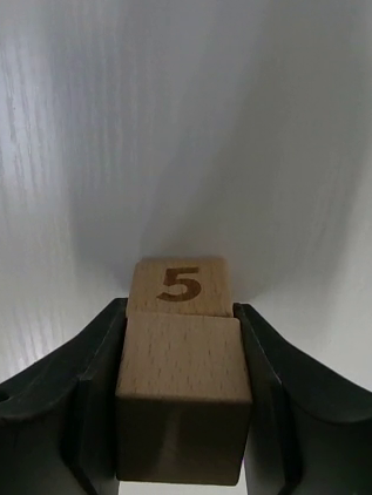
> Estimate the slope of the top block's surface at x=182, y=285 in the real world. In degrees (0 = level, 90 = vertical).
88°
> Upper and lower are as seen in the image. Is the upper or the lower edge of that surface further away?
The upper edge
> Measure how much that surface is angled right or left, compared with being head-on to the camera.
4° left
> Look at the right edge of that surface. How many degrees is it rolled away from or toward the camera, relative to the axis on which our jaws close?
2° toward the camera
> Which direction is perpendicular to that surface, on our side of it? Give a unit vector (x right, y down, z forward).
x=-0.04, y=-0.85, z=-0.52
